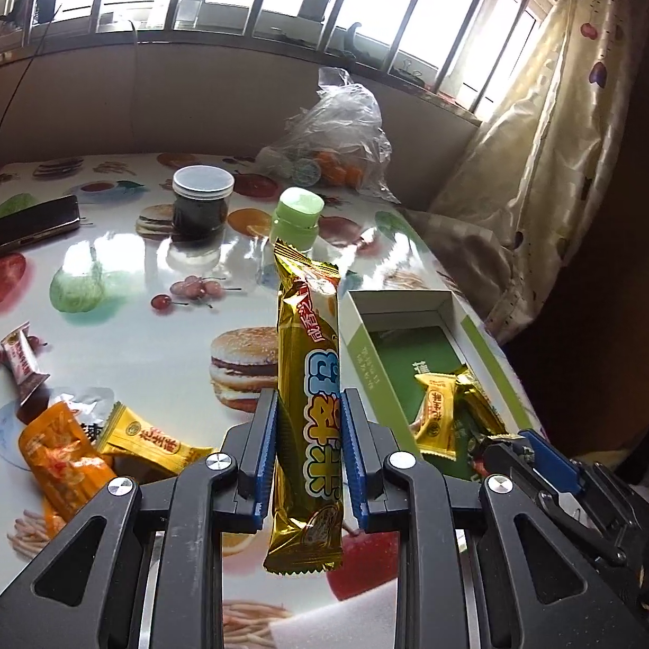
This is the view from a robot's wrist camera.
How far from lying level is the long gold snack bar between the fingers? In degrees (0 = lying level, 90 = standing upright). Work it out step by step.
Ends: lower (311, 573); upper (304, 240)
Axis, upper to lower (right, down, forward): (0.05, 0.89, -0.45)
Up: (0.32, -0.62, -0.72)
Result: 13 deg

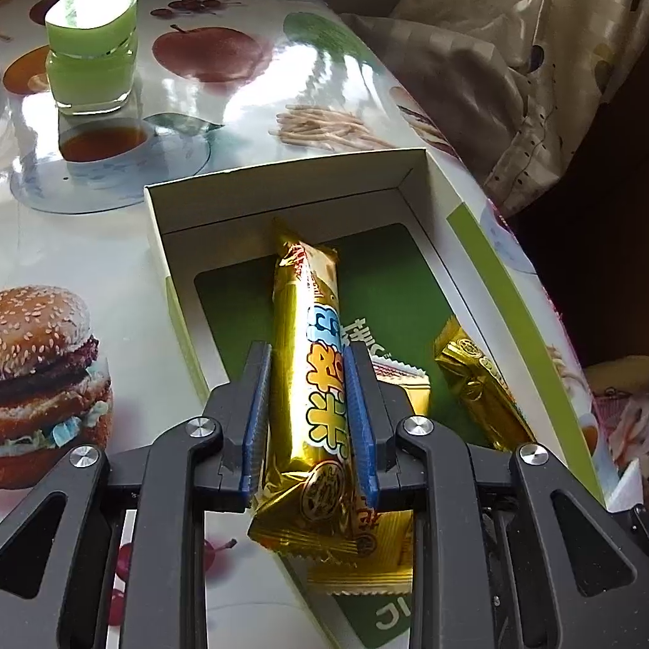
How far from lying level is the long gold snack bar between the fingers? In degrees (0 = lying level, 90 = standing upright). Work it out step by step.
Ends: lower (306, 562); upper (309, 228)
Axis, upper to lower (right, down, forward): (0.02, 0.80, -0.60)
Up: (0.33, -0.33, -0.88)
Result: 16 deg

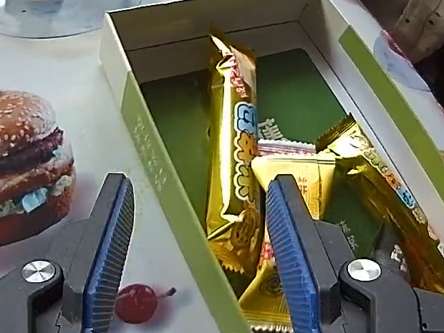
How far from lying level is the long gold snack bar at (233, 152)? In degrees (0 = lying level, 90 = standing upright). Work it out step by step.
Ends: lower (232, 272); upper (232, 31)
Axis, upper to lower (right, down, forward): (-0.01, 0.90, -0.43)
Up: (0.29, -0.43, -0.86)
Result: 1 deg

